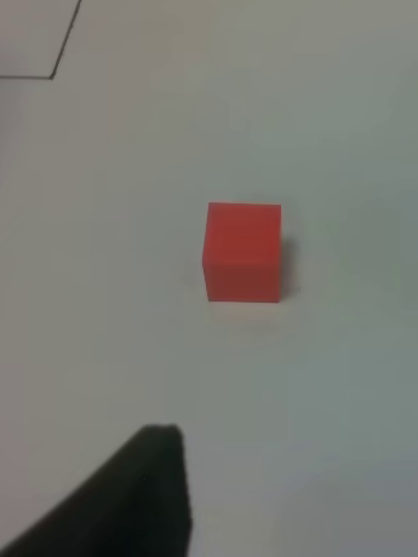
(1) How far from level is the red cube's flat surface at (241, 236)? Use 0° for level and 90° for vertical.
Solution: 3°
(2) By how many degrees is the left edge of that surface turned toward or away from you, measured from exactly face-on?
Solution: 0°
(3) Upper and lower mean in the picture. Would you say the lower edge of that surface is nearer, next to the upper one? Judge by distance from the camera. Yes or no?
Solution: yes
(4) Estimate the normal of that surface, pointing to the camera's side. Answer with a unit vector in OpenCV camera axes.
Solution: x=-0.03, y=-0.57, z=-0.82
